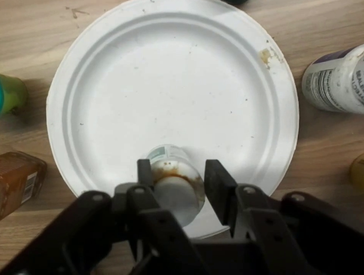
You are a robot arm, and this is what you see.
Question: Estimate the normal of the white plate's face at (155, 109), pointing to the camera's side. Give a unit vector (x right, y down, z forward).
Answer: x=-0.02, y=0.17, z=-0.99

